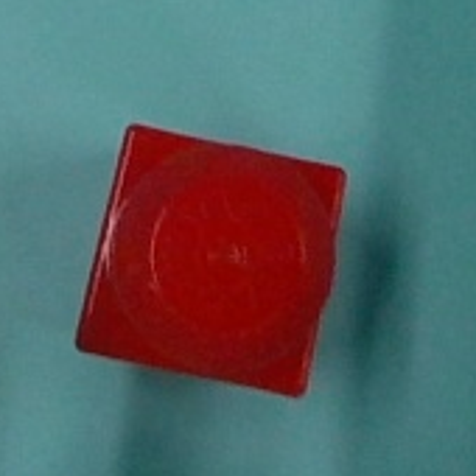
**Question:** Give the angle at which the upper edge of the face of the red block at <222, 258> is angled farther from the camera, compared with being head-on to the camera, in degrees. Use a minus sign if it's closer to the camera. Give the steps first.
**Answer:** Normal (right, down, forward): [0.01, 0.05, -1.00]
Result: -4

